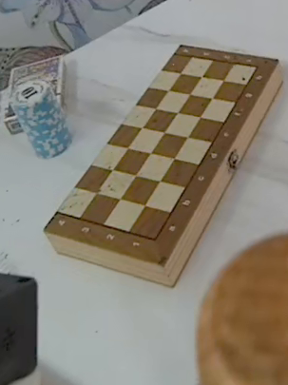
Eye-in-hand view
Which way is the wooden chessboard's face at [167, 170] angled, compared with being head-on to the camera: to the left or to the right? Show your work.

Normal (right, down, forward): (-0.30, -0.65, -0.70)
Result: left

